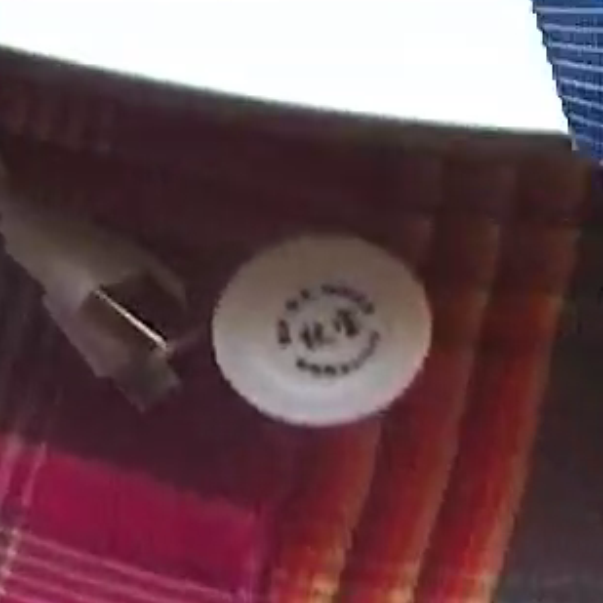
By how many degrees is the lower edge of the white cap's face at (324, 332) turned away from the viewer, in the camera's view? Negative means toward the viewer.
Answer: 3
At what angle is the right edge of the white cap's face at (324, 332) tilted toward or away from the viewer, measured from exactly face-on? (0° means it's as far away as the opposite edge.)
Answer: toward by 5 degrees
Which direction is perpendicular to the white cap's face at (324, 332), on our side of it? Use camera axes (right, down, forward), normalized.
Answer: [-0.10, 0.02, -1.00]
